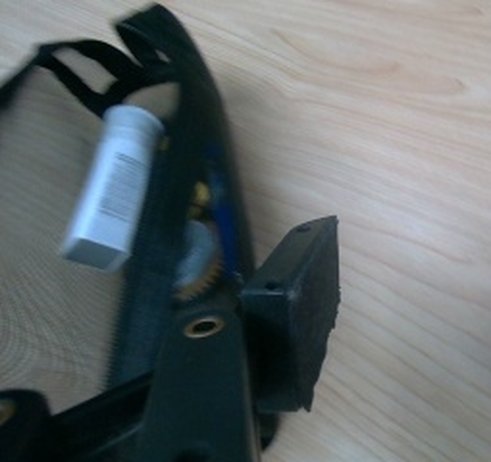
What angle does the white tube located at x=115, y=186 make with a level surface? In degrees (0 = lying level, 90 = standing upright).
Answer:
6 degrees
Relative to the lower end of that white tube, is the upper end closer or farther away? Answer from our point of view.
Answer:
farther away
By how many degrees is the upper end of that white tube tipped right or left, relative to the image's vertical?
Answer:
18 degrees right
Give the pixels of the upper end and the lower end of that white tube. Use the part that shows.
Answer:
x=141, y=108 and x=89, y=266
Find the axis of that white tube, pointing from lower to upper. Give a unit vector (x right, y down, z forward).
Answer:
[0.05, -0.79, 0.61]
